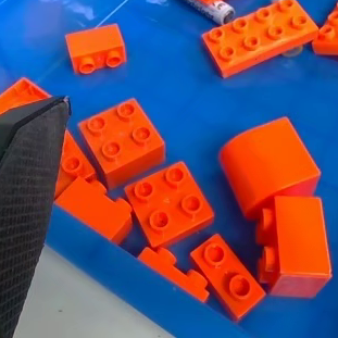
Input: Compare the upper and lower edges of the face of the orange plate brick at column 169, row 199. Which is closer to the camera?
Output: Lower
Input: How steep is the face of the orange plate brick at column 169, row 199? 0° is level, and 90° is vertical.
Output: 2°
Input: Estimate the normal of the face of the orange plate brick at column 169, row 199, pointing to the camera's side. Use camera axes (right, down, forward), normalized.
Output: [-0.04, -0.49, -0.87]
